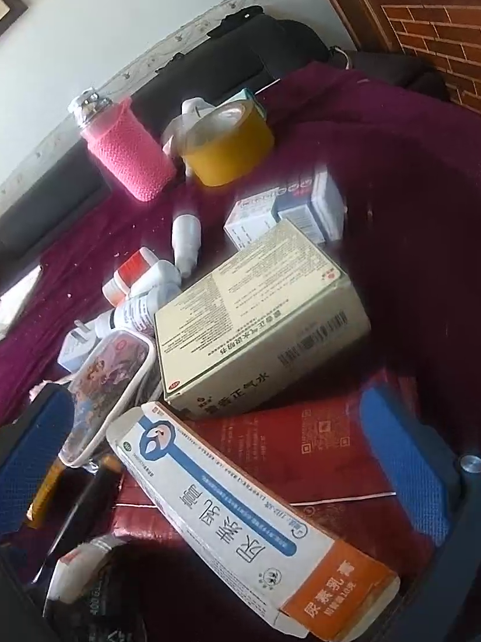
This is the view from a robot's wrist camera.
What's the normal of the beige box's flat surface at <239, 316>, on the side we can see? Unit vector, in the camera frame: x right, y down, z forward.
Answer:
[-0.52, -0.55, -0.66]
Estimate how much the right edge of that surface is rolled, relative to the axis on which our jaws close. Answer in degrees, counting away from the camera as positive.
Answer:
-34
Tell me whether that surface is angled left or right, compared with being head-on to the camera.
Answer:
left
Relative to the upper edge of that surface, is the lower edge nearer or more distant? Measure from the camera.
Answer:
nearer
